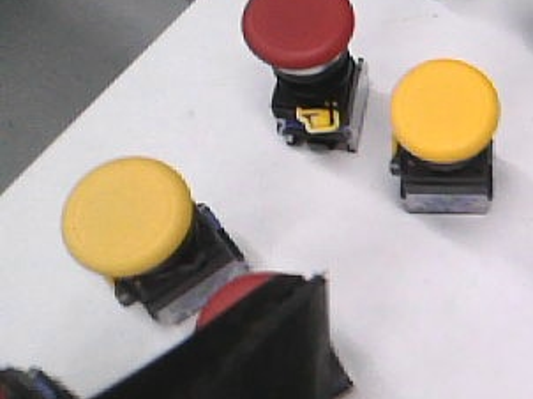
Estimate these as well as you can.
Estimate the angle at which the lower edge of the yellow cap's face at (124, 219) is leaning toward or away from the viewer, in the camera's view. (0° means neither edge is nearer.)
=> 20 degrees toward the viewer
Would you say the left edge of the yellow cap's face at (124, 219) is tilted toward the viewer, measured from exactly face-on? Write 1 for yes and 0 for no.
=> 0
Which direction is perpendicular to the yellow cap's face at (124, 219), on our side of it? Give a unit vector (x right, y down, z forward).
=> (-0.20, -0.33, -0.92)
